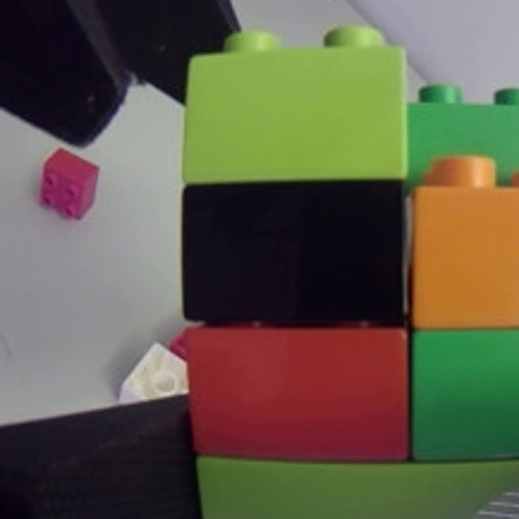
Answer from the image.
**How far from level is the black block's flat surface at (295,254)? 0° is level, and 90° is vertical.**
54 degrees

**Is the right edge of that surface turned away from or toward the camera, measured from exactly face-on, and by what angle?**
Toward by 10 degrees

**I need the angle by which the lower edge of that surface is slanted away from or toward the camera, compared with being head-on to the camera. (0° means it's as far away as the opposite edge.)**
Away by 1 degree

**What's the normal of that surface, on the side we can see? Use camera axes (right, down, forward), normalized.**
[-0.24, 0.02, -0.97]

